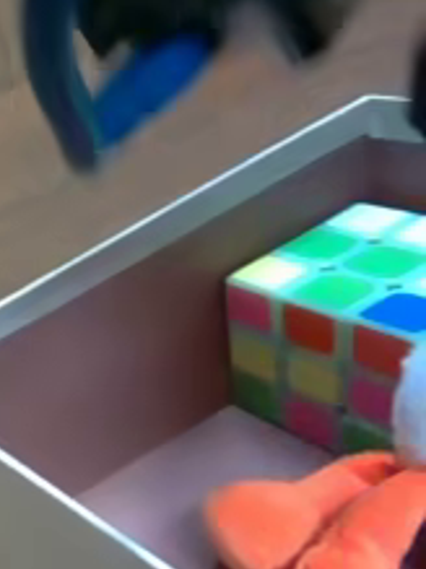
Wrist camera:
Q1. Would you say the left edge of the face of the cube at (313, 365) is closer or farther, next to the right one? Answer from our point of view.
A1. farther

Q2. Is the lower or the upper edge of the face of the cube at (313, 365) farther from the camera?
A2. lower

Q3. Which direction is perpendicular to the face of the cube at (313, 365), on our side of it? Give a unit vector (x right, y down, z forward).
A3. [-0.68, 0.42, -0.60]

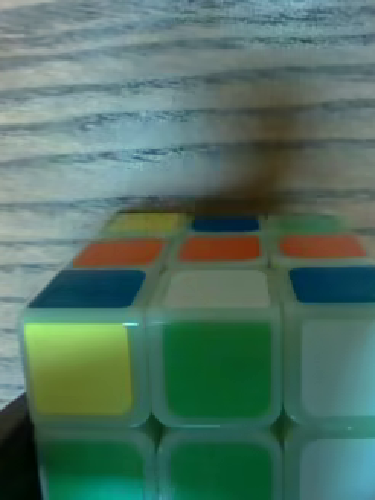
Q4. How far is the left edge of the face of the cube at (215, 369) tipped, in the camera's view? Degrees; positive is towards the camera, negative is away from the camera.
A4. -1

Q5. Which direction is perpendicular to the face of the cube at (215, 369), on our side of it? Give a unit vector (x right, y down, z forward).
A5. [-0.07, 0.26, -0.96]

